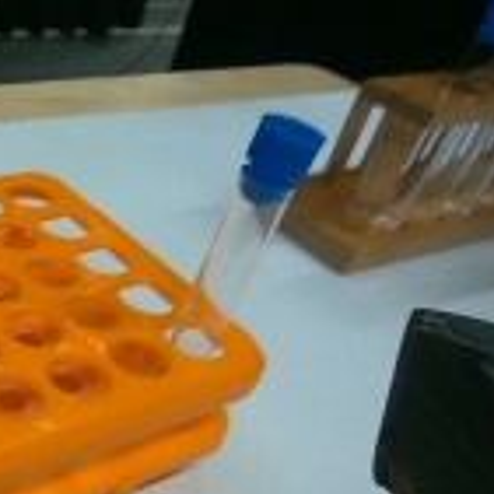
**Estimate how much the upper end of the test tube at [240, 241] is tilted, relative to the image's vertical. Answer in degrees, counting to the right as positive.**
24

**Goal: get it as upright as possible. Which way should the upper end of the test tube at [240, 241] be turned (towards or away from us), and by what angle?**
turn it 1° away from us

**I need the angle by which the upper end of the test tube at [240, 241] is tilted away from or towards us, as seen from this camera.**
29° towards

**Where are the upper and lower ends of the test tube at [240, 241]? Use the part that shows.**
[295, 120] and [188, 354]

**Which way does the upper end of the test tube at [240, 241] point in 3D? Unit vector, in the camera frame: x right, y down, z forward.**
(0.34, -0.81, -0.47)

